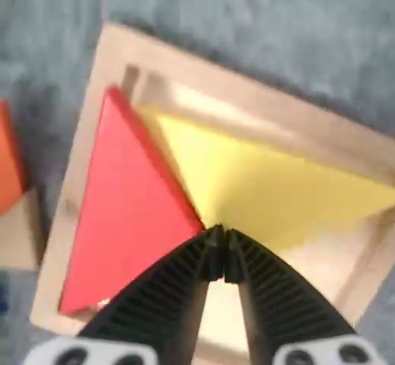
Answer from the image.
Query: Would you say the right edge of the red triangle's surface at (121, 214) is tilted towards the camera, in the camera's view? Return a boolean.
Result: True
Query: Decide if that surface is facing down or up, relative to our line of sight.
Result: Down.
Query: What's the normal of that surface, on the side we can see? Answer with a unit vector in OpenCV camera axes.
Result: [-0.15, 0.35, -0.92]
